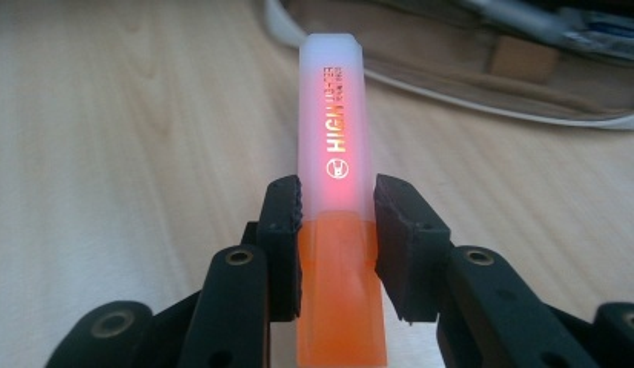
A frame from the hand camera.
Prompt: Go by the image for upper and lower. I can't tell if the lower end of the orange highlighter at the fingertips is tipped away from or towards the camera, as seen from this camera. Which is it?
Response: towards

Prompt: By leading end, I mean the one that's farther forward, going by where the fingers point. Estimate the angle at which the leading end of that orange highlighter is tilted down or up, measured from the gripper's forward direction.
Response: up by 44°

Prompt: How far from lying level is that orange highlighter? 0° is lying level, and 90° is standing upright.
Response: 3°

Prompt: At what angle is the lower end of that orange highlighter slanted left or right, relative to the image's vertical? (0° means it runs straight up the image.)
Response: right by 2°

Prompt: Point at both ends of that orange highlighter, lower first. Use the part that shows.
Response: <341, 365> and <330, 33>

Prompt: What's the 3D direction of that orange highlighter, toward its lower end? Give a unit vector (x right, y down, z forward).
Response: (0.00, 0.88, -0.47)

